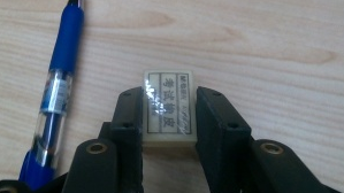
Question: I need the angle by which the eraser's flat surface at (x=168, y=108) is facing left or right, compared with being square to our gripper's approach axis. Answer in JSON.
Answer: {"direction": "right", "degrees": 2}

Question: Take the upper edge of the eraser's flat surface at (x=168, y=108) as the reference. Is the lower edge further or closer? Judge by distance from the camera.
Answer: Closer.

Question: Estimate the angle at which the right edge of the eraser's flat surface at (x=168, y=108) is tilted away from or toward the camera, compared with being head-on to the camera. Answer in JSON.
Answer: {"direction": "away", "degrees": 8}

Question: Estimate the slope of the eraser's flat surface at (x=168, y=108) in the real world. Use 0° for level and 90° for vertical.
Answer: 5°.

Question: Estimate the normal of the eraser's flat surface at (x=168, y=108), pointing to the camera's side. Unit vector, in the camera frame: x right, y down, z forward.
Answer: (0.14, -0.36, -0.92)

